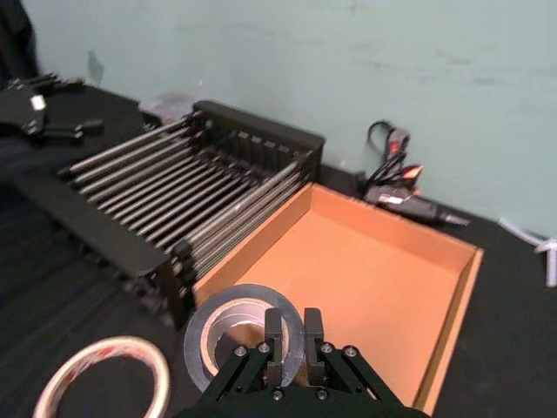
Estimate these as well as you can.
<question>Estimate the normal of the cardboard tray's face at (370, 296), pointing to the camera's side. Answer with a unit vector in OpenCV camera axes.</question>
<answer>[0.02, -0.78, -0.62]</answer>
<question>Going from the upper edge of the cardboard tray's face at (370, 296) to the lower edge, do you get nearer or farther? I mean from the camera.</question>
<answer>nearer</answer>
